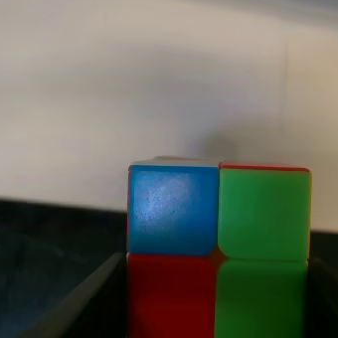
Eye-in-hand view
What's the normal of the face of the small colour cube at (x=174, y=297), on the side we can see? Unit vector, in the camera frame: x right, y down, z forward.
x=-0.17, y=0.09, z=-0.98
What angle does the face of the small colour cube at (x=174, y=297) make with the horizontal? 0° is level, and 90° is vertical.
22°
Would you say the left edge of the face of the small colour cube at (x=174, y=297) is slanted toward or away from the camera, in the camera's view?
Away from the camera
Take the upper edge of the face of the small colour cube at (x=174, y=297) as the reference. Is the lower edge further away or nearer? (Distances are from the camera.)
Further away
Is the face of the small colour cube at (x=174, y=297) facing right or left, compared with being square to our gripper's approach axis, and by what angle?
Right by 4°
